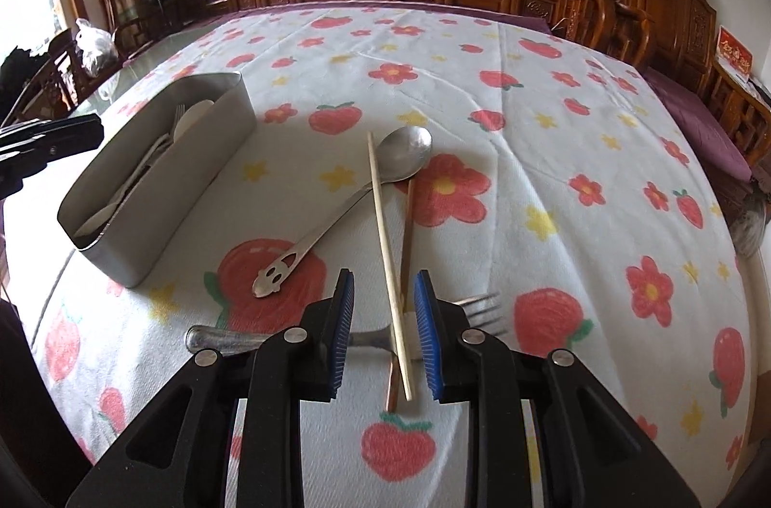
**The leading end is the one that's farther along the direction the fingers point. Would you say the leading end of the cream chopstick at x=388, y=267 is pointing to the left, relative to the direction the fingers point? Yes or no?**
yes

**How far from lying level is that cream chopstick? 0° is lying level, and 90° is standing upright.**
0°

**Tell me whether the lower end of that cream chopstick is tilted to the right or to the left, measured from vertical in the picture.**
right

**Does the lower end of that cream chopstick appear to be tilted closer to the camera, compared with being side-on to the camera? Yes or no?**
yes

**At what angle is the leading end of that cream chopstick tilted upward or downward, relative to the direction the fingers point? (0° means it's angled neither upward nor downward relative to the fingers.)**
37° up

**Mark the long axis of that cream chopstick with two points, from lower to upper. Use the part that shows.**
x=410, y=401 and x=368, y=131

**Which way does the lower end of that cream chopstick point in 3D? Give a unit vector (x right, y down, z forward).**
x=0.13, y=0.86, z=-0.49

